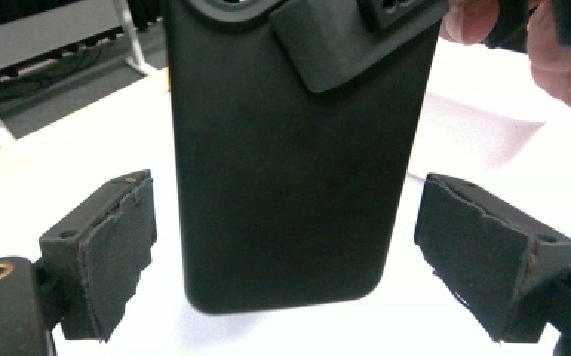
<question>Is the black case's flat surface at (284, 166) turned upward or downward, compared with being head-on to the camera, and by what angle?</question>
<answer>18° downward.</answer>
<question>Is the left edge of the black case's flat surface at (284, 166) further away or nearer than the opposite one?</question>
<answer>Nearer.</answer>
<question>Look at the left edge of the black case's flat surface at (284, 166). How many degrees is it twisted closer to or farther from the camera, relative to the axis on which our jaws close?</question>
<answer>5° closer to the camera.</answer>
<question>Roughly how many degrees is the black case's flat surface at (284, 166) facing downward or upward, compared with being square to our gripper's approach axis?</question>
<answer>2° downward.</answer>
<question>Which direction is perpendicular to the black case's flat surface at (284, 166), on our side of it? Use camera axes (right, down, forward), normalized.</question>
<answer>x=0.17, y=0.33, z=-0.93</answer>
